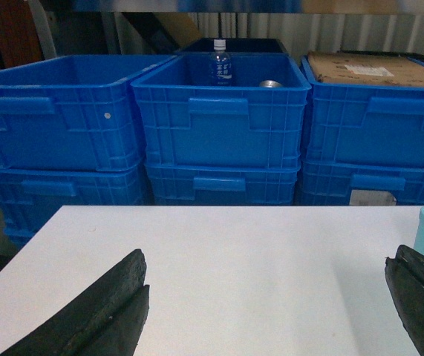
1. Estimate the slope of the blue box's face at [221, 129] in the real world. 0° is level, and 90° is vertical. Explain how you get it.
Normal (right, down, forward): [-0.13, 0.52, -0.84]
Up: [-0.05, -0.88, -0.48]
Result: 87°.
